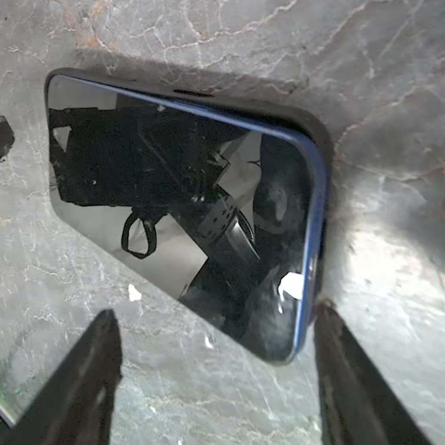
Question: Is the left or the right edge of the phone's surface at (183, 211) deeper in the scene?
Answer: Left.

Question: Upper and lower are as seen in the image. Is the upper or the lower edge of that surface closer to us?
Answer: Upper.

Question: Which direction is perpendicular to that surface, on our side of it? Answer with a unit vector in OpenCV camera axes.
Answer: x=-0.65, y=0.34, z=-0.68

